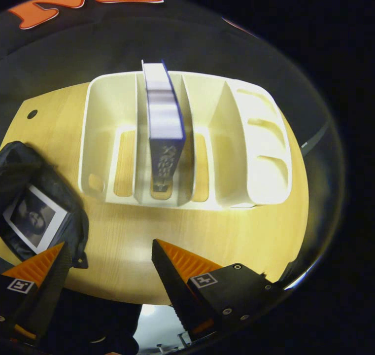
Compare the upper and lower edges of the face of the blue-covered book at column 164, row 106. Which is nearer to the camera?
lower
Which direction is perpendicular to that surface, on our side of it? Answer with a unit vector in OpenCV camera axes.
(0.18, -0.30, -0.94)
